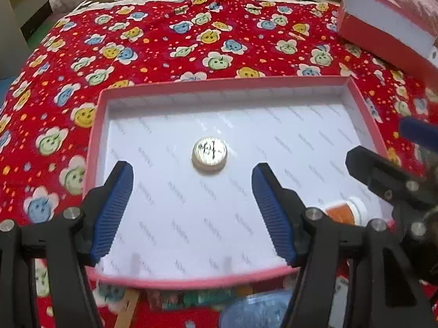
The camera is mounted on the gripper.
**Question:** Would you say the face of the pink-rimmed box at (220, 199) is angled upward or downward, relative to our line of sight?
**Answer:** upward

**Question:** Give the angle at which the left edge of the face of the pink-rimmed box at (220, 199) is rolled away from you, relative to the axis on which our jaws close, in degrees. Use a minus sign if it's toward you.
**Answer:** 1

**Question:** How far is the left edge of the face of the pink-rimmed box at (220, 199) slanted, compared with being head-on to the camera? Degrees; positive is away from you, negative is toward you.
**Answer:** -6

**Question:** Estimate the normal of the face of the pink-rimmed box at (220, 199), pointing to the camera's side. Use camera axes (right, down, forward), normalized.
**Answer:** (0.10, -0.36, -0.93)

